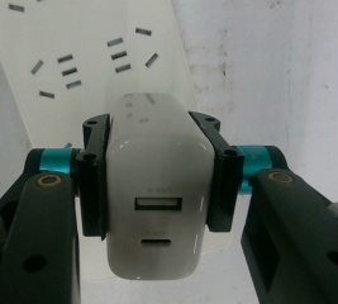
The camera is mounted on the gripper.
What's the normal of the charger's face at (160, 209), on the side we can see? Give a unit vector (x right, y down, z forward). x=0.14, y=0.36, z=-0.92
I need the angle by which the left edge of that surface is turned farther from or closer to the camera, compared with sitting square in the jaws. 0°
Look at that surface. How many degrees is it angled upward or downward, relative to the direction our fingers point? 3° down
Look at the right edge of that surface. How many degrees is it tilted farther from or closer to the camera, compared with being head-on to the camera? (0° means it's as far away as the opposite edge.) 7° farther
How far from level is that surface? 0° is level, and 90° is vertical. 11°
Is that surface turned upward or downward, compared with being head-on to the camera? down
